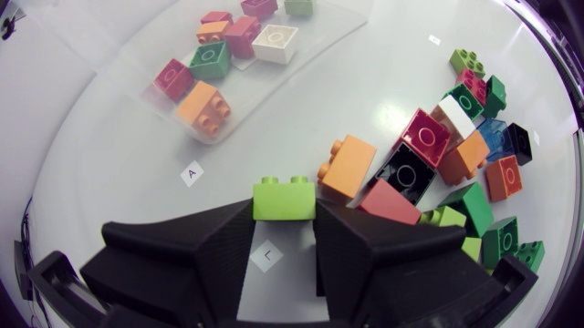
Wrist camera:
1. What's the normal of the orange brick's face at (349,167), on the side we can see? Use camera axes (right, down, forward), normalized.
[-0.12, -0.33, -0.94]
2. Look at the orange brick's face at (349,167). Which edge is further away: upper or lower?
The upper edge
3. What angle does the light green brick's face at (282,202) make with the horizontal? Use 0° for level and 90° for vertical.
8°
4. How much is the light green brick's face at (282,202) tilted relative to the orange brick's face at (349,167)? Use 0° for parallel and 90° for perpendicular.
10°
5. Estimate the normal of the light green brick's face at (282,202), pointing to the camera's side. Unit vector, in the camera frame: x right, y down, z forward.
[0.01, -0.24, -0.97]
